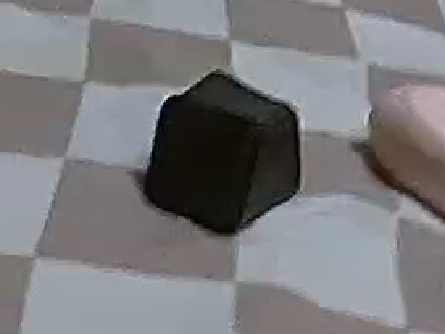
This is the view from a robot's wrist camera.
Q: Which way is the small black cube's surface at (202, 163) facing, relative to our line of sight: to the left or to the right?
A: left
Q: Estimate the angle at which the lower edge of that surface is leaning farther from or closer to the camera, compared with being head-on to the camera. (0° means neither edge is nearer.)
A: 2° closer
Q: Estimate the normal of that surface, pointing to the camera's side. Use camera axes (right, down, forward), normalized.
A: (-0.30, -0.03, -0.95)
